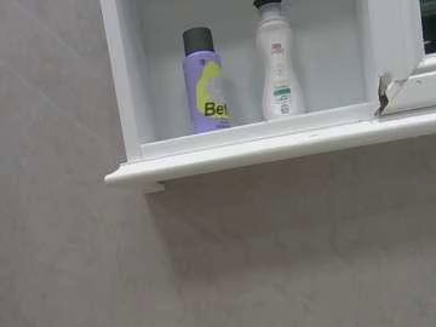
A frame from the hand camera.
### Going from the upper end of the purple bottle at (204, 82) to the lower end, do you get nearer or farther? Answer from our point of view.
Nearer

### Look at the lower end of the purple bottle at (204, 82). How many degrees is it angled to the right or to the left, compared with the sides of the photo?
8 deg right

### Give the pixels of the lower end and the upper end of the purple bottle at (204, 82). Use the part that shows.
(211, 131) and (196, 28)

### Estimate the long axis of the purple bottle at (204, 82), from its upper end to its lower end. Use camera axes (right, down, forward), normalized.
[0.14, 0.97, -0.22]

